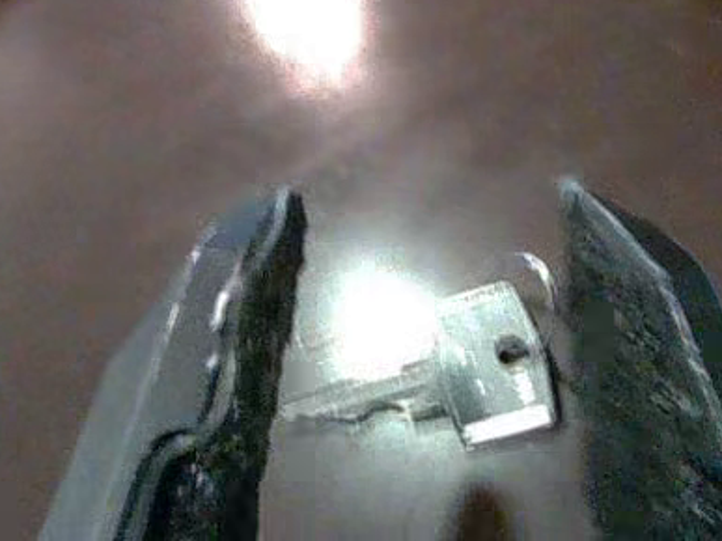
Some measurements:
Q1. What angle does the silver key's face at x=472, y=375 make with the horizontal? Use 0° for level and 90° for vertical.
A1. 1 deg

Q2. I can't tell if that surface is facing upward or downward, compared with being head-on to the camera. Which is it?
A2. up

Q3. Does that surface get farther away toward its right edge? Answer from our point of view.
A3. no

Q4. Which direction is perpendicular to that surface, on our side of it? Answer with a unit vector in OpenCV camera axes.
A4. [-0.34, -0.52, -0.79]

